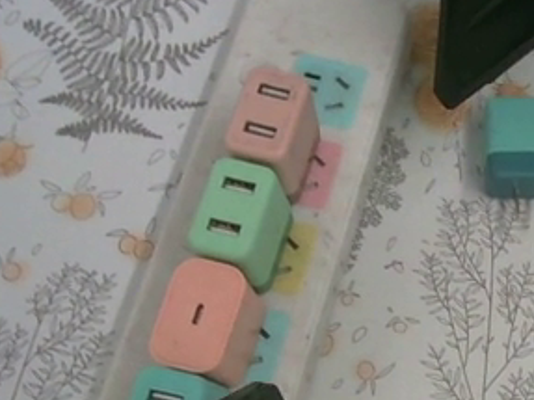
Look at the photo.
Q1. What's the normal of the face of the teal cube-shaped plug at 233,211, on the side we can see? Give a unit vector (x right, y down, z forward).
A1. x=-0.15, y=-0.39, z=-0.91

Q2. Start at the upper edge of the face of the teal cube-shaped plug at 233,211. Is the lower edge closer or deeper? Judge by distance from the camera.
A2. Closer.

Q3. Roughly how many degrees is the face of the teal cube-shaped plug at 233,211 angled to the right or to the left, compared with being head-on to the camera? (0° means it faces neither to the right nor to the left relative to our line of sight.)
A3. To the left by 12 degrees.

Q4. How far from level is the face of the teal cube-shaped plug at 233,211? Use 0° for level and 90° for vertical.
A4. 1 degree.

